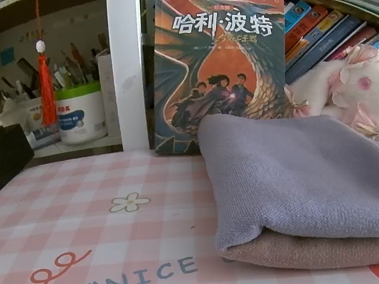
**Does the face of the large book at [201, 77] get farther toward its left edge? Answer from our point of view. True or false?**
true

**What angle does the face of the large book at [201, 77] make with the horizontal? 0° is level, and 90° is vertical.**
75 degrees

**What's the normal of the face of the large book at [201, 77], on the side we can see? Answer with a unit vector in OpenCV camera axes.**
[-0.24, 0.04, -0.97]

